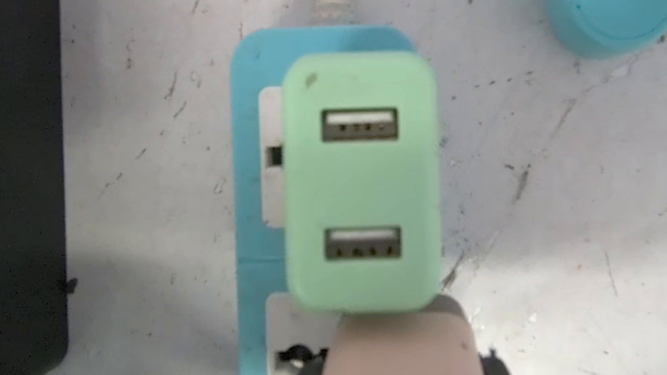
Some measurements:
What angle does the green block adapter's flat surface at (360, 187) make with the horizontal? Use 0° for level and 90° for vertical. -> 1°
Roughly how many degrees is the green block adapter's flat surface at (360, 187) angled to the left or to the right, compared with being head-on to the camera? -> left by 5°
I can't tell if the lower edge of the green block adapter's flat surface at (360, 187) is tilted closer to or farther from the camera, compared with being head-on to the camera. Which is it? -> farther
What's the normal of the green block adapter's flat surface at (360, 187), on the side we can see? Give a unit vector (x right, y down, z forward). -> [-0.14, 0.17, -0.98]
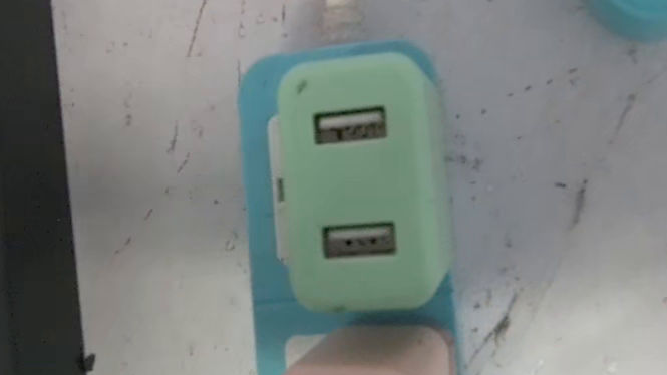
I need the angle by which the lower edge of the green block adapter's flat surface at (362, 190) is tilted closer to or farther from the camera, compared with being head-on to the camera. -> farther by 2°
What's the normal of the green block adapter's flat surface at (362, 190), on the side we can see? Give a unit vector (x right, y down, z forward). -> [-0.22, 0.02, -0.98]
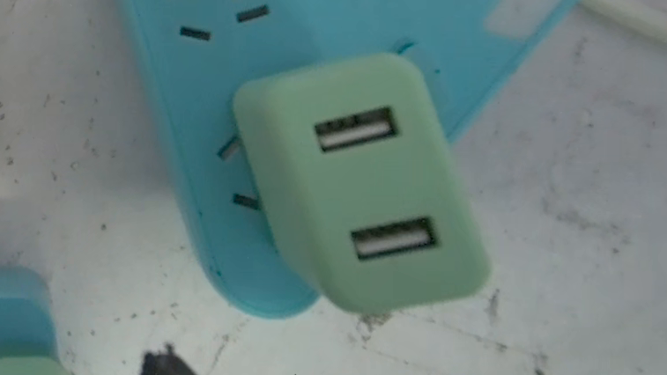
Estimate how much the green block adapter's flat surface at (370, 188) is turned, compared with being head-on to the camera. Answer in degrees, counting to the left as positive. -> -18
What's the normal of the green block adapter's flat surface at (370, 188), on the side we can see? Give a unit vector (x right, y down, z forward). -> [0.27, 0.11, -0.96]
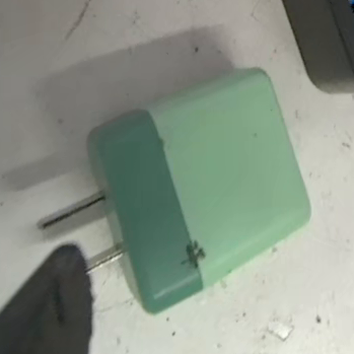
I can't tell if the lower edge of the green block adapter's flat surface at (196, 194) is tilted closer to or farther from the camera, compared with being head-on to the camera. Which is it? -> farther
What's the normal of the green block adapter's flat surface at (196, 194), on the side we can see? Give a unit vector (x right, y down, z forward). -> [0.21, 0.12, -0.97]
